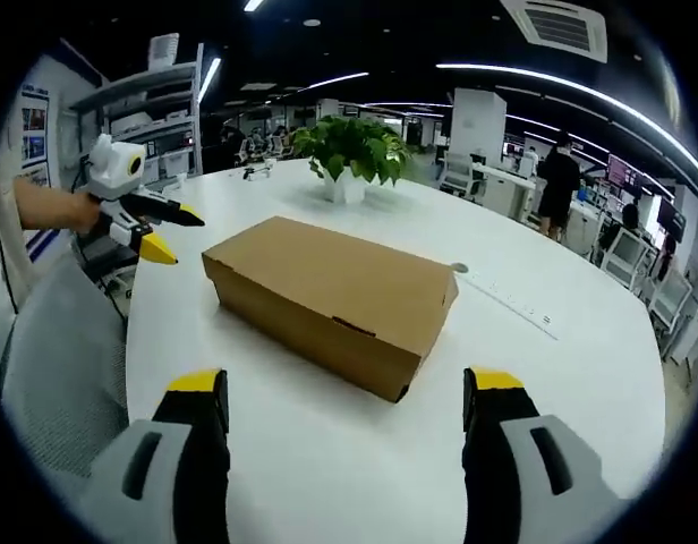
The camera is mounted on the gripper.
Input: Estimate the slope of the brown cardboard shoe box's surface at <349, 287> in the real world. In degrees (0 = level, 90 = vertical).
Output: 0 degrees.
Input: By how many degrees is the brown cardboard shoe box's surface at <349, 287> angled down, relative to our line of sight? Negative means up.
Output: -53
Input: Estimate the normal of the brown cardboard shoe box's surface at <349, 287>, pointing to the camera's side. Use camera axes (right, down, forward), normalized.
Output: [0.04, -0.83, -0.55]
